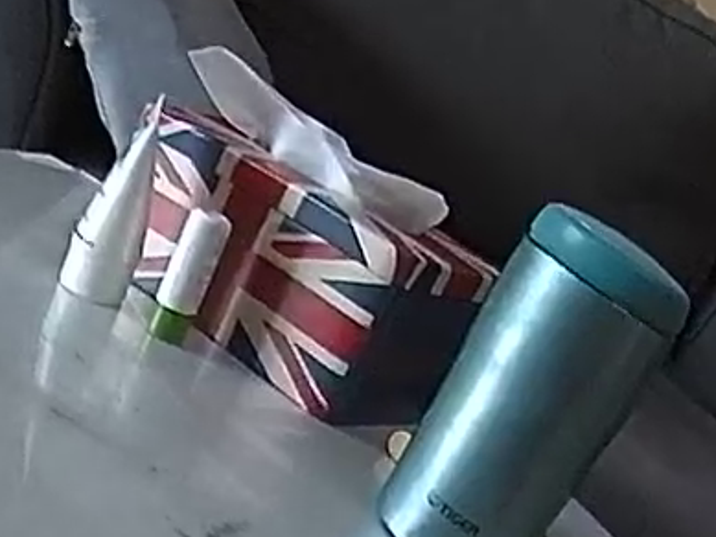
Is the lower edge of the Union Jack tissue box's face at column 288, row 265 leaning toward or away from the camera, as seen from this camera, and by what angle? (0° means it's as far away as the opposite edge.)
2° toward.
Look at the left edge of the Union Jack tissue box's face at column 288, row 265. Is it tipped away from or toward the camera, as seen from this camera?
Away.
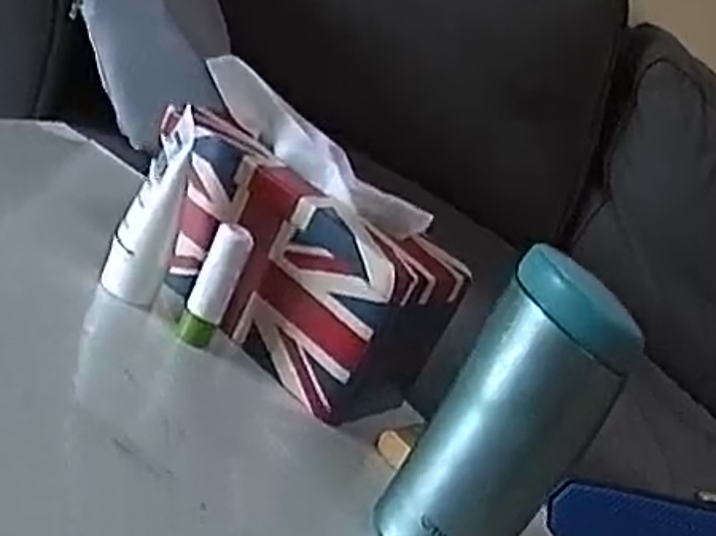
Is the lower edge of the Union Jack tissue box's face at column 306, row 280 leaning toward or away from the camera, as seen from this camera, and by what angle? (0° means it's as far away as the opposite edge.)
5° away.
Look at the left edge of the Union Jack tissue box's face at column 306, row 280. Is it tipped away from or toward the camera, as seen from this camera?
Away.
